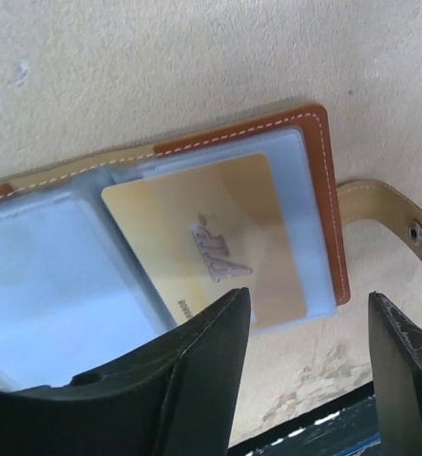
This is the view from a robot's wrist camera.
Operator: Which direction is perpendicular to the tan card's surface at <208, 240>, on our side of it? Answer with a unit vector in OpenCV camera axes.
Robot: (0.11, 0.56, -0.82)
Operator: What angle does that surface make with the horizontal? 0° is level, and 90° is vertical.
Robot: 3 degrees
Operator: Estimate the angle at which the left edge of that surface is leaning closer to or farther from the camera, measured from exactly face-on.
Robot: 8 degrees closer to the camera
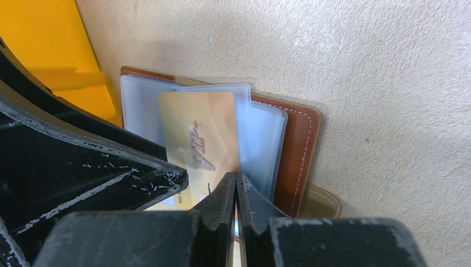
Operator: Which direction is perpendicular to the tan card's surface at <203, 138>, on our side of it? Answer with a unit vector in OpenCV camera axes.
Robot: (-0.51, 0.24, -0.83)
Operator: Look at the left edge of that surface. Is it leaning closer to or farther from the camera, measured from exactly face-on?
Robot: farther from the camera
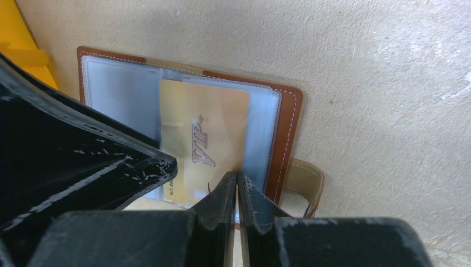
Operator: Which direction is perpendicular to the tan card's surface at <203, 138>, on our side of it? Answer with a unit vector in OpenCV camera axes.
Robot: (-0.32, 0.30, -0.90)
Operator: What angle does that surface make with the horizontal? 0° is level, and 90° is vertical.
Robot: 2 degrees
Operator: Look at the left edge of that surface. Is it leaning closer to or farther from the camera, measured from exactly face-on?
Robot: farther from the camera
